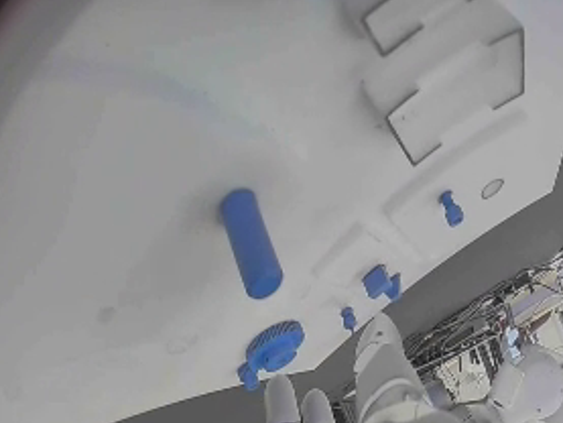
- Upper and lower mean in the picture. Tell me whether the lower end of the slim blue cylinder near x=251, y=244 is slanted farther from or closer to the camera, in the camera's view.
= closer to the camera
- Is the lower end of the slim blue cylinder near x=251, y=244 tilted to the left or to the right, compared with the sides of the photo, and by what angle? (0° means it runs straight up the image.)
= to the right by 19 deg
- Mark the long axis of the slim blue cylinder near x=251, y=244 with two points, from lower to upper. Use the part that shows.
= x=269, y=295 and x=233, y=191
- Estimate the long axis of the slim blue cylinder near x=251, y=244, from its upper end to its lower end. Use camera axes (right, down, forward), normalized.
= [0.34, 0.66, -0.67]
